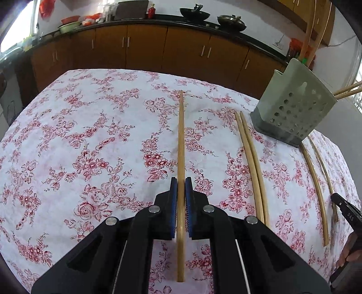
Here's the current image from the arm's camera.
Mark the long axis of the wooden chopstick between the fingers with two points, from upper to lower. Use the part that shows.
column 181, row 90 and column 181, row 282
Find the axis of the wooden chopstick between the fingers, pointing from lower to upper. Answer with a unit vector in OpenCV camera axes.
x=0.00, y=-0.79, z=0.62
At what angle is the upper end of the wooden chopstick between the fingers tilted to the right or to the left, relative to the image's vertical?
0°.
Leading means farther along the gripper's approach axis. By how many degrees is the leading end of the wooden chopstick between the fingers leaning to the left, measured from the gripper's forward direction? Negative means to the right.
-1
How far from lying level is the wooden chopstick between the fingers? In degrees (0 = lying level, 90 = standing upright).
1°.
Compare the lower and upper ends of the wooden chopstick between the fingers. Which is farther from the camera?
The upper end.
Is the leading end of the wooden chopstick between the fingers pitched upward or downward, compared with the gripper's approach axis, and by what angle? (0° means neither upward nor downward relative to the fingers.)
37° upward.
